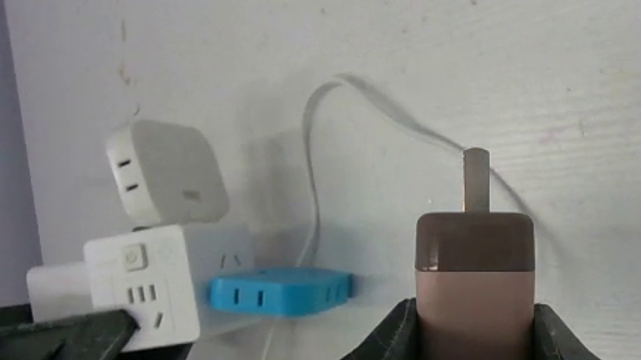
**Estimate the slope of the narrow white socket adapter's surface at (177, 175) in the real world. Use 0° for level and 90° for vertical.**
68°

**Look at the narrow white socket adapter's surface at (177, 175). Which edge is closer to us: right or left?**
left

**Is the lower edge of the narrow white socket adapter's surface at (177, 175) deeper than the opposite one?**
no

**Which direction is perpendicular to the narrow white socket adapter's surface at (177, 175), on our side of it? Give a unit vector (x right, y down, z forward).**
[0.81, -0.33, -0.48]

